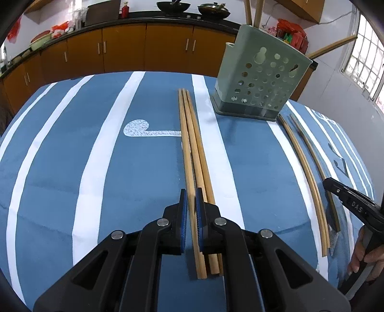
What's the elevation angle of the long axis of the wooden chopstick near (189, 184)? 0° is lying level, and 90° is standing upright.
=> 0 deg
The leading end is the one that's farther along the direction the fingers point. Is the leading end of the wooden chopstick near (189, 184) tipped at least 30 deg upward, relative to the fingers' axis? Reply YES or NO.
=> YES
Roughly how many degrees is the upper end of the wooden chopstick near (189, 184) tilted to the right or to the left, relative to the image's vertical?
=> 6 deg to the left
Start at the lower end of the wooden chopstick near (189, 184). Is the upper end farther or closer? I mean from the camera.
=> Farther
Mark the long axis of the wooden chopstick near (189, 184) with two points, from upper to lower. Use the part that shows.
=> (180, 89) and (200, 279)
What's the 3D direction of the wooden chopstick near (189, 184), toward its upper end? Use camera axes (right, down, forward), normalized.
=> x=-0.10, y=-0.80, z=0.59
